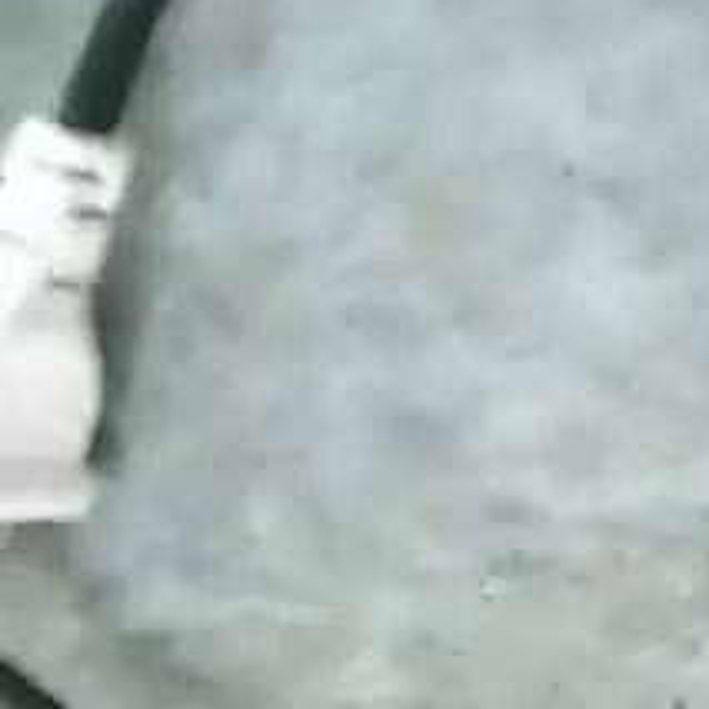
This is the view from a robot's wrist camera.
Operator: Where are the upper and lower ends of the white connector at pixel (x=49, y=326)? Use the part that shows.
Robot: (x=61, y=123) and (x=39, y=528)
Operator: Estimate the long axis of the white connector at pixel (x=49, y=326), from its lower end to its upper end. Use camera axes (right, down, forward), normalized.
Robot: x=0.10, y=-0.97, z=-0.24
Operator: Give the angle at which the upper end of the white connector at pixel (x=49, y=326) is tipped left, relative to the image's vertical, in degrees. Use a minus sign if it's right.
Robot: -3
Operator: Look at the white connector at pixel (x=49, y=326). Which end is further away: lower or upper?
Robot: lower
